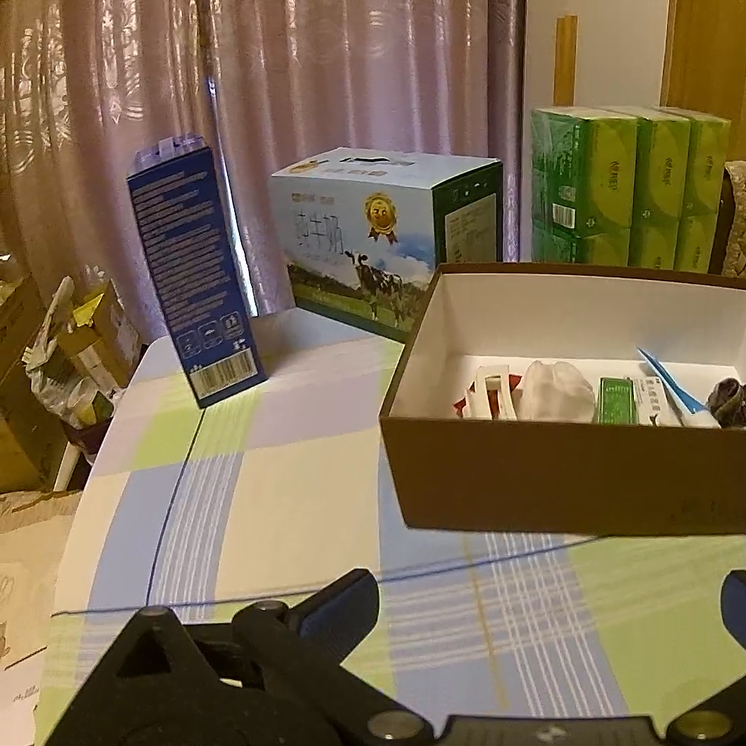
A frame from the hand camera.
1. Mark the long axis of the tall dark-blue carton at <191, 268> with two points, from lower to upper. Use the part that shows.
<235, 394> and <162, 140>
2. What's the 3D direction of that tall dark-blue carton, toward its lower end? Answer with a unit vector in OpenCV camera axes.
[0.17, 0.80, 0.58]
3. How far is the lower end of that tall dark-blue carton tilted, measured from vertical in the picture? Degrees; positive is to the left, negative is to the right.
-16
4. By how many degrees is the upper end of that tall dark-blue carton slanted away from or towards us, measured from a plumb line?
0 degrees
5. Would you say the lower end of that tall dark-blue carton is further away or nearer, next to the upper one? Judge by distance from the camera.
further away
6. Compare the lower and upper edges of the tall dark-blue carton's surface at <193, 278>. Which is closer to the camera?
upper
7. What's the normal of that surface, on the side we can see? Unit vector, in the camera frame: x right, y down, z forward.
[0.41, 0.47, -0.78]
